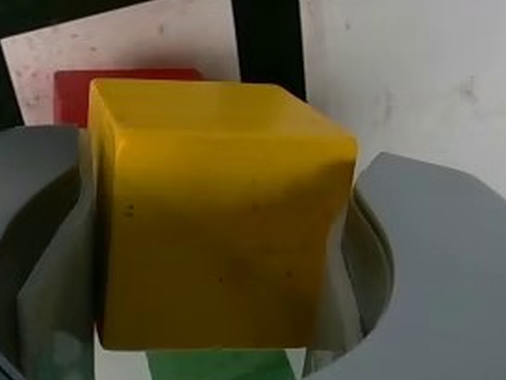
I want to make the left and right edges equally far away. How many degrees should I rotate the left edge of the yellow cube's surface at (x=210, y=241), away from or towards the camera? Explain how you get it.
Normal (right, down, forward): x=0.24, y=0.30, z=-0.92
Result: Turn it away from the camera by 12°.
